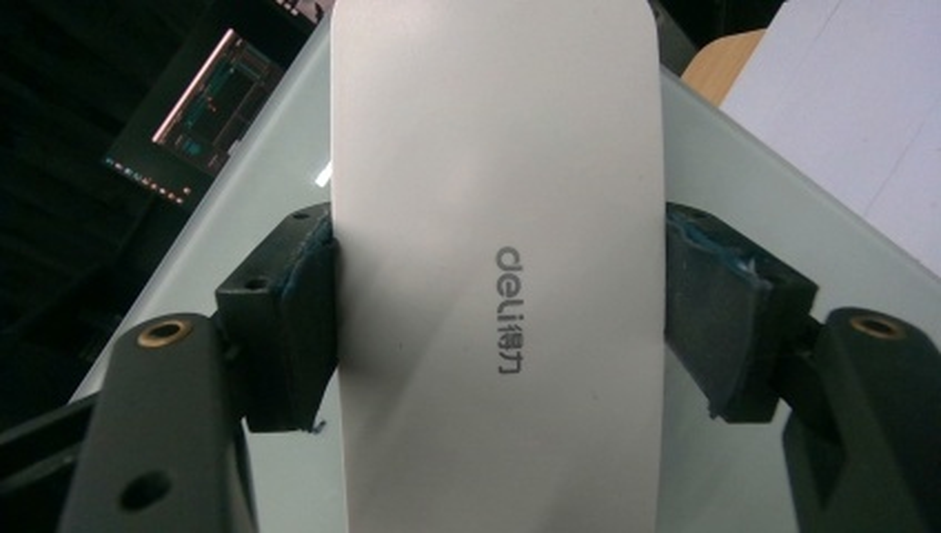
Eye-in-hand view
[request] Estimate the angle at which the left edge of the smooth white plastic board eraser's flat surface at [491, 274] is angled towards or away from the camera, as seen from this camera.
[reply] 4 degrees towards the camera.
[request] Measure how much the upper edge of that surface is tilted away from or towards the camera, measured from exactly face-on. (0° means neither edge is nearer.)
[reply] 4 degrees towards the camera.
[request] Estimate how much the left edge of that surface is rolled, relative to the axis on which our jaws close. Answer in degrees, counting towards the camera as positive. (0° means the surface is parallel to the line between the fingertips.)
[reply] 1
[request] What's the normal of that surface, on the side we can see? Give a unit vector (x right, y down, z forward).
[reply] x=0.02, y=0.05, z=-1.00
